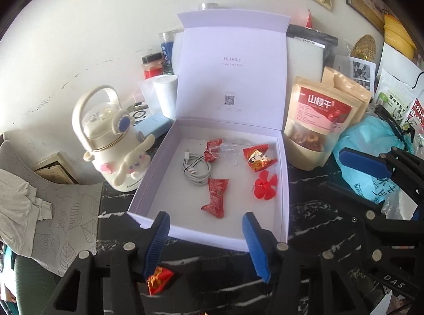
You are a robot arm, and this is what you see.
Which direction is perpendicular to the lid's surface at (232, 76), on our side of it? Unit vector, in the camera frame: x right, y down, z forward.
x=-0.19, y=0.24, z=-0.95

